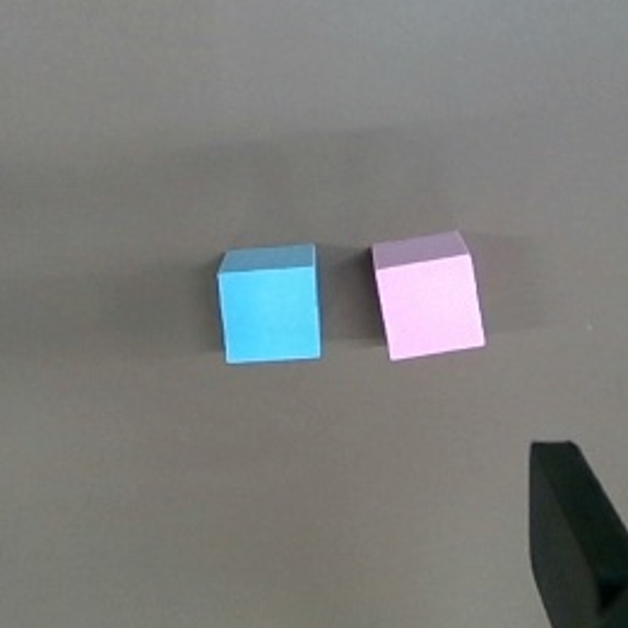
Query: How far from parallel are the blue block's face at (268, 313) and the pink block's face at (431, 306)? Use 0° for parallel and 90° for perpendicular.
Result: 1 degree
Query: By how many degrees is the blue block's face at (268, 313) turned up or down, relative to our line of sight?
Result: 19 degrees down
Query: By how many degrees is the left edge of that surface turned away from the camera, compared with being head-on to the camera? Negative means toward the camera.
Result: 6
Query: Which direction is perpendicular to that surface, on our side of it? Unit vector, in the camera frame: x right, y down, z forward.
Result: (-0.05, 0.32, -0.95)
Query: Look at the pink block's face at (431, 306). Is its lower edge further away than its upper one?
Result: yes
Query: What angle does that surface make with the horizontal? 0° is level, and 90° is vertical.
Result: 1 degree
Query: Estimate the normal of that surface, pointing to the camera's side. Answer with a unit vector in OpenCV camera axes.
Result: (-0.05, 0.30, -0.95)
